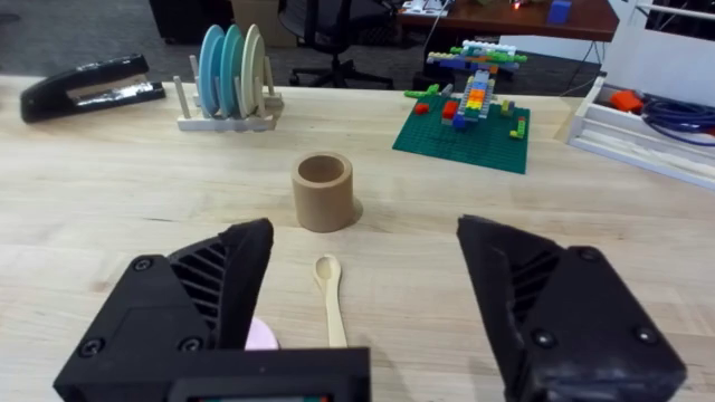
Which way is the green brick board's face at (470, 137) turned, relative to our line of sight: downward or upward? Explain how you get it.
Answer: Normal (right, down, forward): [-0.01, -0.74, -0.67]
Result: upward
